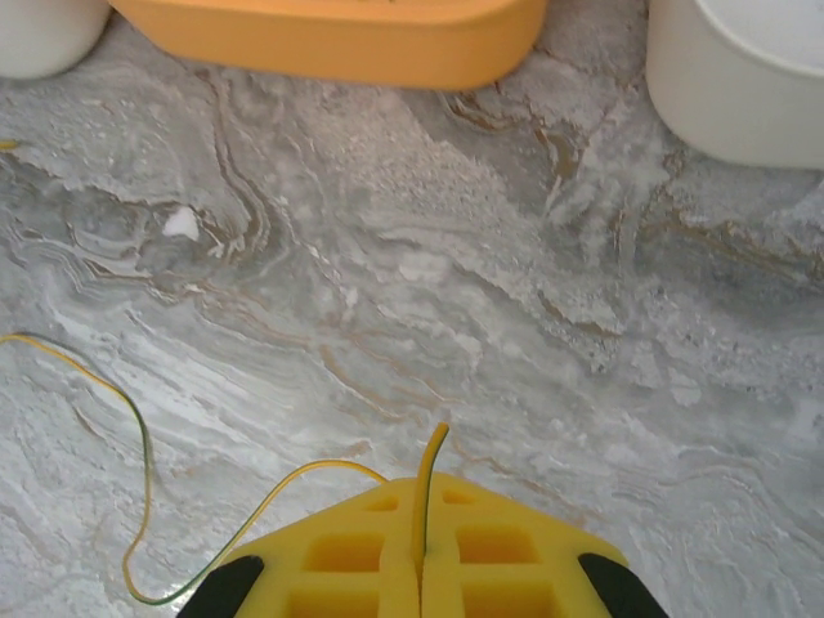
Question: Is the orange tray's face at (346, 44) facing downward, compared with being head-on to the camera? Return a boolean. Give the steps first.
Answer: Normal (right, down, forward): (-0.19, 0.98, 0.05)
Result: true

